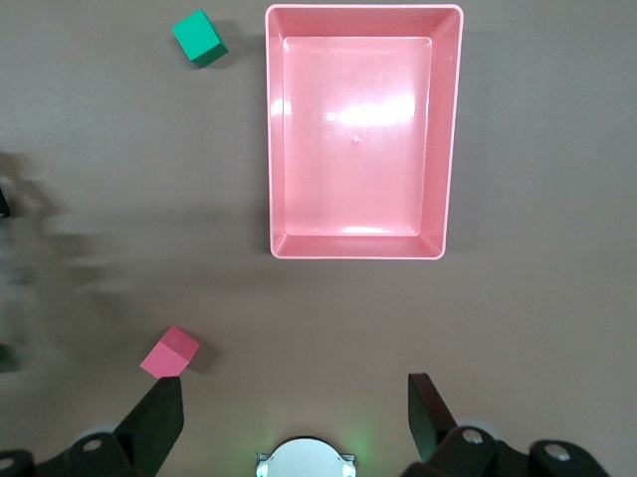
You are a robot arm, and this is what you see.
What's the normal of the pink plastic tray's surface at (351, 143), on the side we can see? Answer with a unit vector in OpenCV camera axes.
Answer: x=-0.02, y=0.24, z=-0.97
